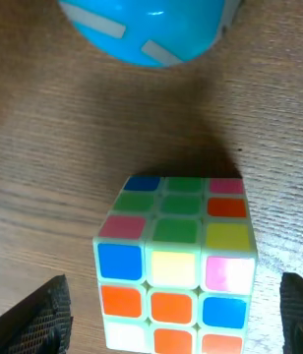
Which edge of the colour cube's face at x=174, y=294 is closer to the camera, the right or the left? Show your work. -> Normal (right, down, forward): [-0.22, 0.36, -0.91]
Result: right
